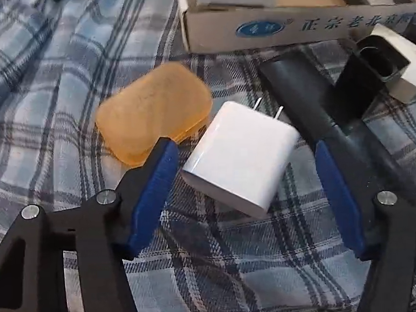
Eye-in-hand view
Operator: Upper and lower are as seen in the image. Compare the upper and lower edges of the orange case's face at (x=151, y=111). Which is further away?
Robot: the upper edge
